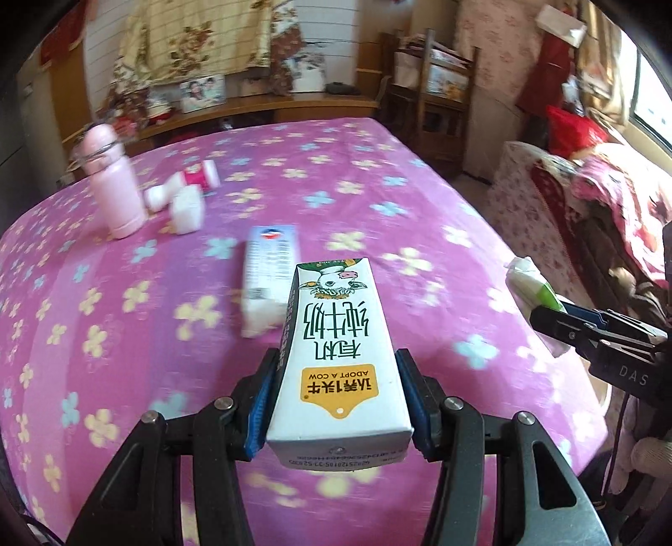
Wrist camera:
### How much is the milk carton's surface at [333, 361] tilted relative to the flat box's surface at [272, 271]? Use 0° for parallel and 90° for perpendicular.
18 degrees

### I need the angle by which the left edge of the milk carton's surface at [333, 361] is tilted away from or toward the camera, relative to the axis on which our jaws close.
Away from the camera by 5 degrees

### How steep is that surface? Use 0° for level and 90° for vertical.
18 degrees

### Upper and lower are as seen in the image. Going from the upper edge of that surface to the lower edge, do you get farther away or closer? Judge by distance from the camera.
Closer

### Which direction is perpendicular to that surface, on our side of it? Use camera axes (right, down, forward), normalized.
(-0.08, -0.86, -0.51)

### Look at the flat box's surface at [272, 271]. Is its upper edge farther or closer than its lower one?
Farther

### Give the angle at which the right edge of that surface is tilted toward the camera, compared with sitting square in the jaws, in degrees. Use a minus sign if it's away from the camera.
-3

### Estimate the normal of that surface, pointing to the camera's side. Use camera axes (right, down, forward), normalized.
(0.08, -0.68, -0.73)

